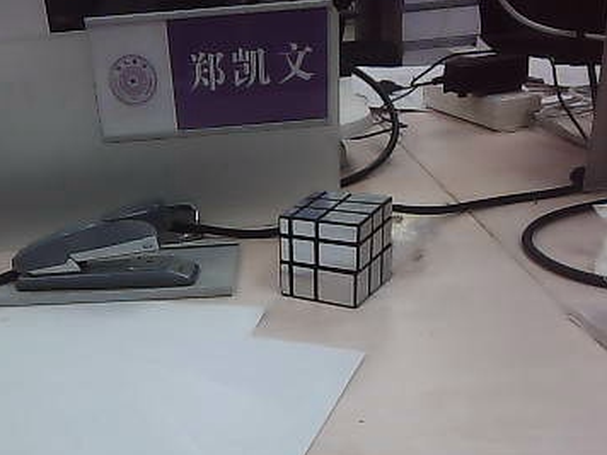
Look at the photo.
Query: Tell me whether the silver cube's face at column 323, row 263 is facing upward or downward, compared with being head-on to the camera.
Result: Downward
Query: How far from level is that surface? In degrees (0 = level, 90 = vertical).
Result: 88°
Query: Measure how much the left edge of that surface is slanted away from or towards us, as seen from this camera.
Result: Away from us by 28°
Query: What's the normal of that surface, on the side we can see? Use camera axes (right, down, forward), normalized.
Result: (-0.46, 0.29, -0.84)
